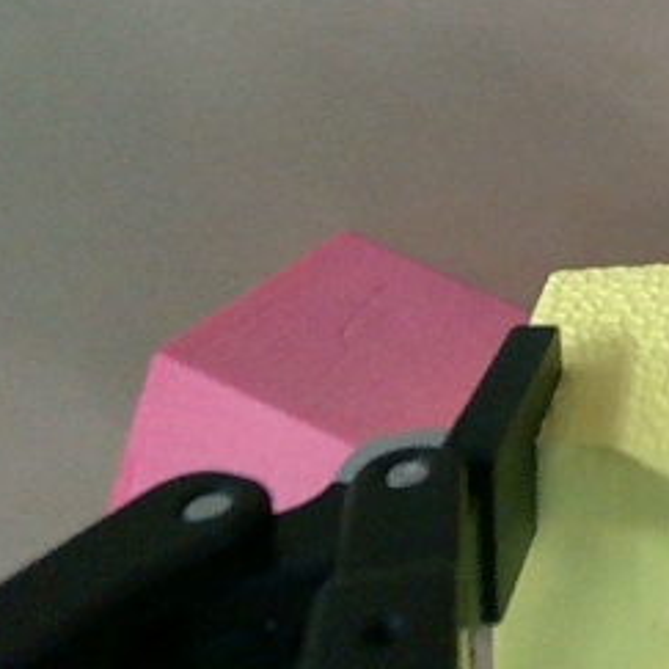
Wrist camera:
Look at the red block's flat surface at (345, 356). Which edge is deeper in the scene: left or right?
right
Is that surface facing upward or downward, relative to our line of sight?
up
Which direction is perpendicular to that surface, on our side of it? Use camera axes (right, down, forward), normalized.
x=0.22, y=-0.81, z=-0.55
